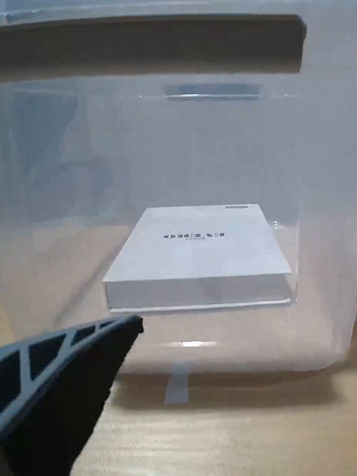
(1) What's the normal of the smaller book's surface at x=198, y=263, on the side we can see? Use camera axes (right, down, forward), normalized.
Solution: x=-0.17, y=0.37, z=-0.91
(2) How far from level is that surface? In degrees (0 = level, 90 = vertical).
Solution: 88°
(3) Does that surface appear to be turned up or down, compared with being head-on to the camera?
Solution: down
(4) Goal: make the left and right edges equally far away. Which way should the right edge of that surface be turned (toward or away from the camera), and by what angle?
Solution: turn it away from the camera by 8°
